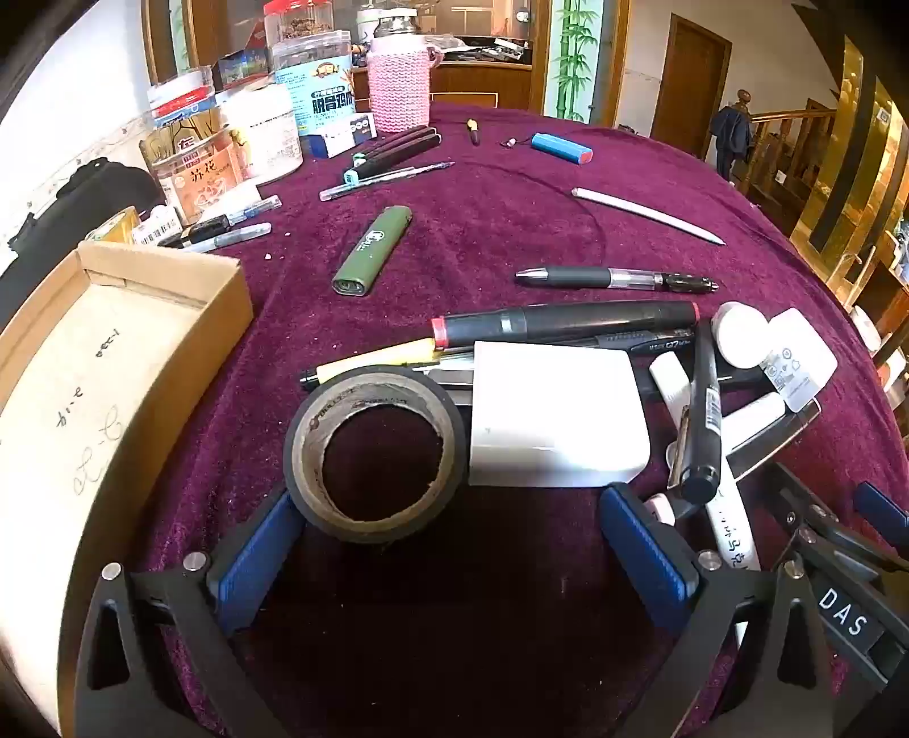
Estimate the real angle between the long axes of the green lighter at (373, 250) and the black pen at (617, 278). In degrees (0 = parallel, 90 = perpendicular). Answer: 72°
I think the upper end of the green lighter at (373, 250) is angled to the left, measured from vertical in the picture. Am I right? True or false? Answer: false
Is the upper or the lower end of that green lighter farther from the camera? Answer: upper
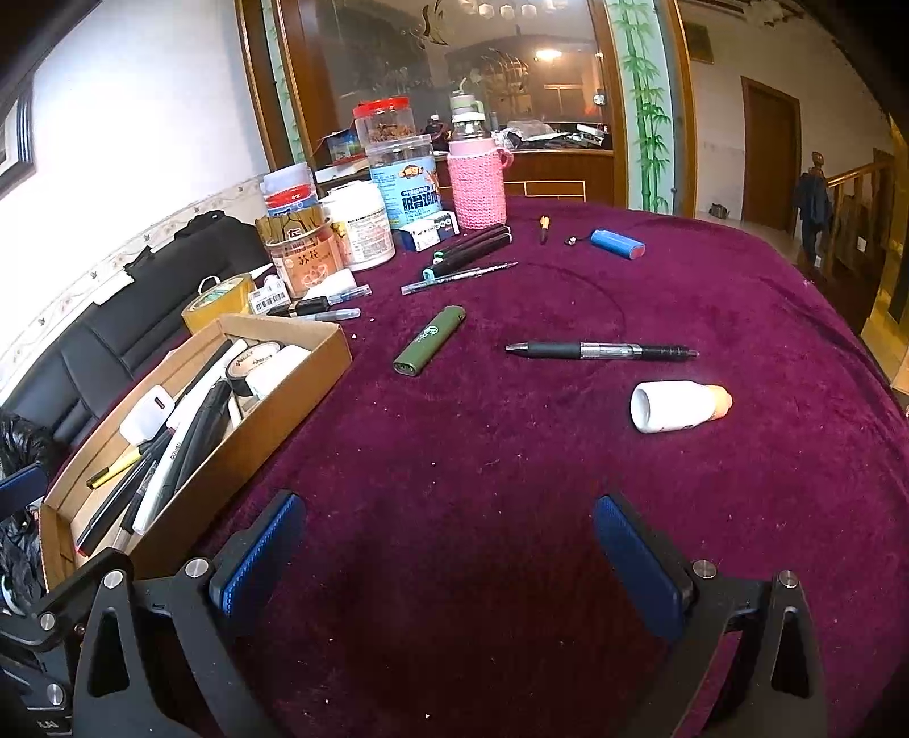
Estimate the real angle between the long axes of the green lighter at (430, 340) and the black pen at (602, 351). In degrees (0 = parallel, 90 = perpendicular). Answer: 72°
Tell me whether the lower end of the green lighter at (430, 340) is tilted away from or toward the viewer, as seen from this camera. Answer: toward
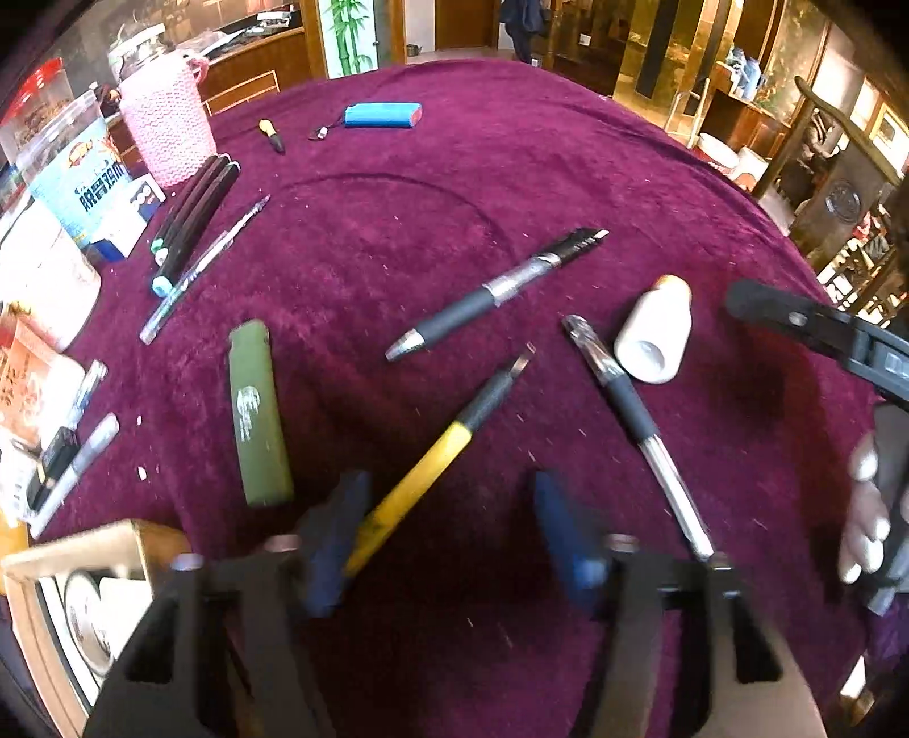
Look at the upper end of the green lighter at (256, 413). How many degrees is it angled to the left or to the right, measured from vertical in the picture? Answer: left by 8°
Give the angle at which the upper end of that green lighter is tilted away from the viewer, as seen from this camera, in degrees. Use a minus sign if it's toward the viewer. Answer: 26
